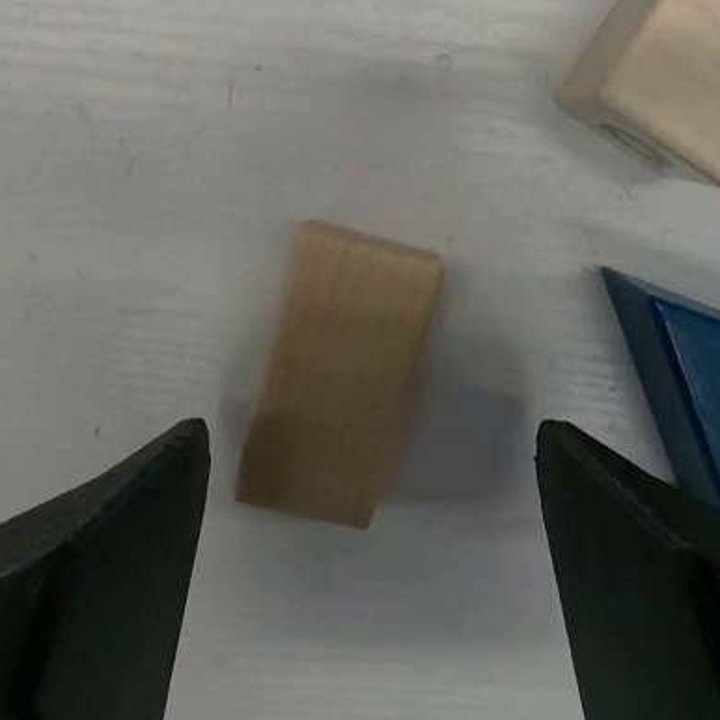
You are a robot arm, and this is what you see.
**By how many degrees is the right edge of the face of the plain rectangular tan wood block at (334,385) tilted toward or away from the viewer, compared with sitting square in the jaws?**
0°

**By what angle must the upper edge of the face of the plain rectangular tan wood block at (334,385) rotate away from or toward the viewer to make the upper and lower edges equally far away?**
Turn it away from the viewer by 18°

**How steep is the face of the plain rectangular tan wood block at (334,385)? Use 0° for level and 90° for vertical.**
4°

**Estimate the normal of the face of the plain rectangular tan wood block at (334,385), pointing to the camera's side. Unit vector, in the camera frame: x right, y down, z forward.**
(-0.03, 0.27, -0.96)

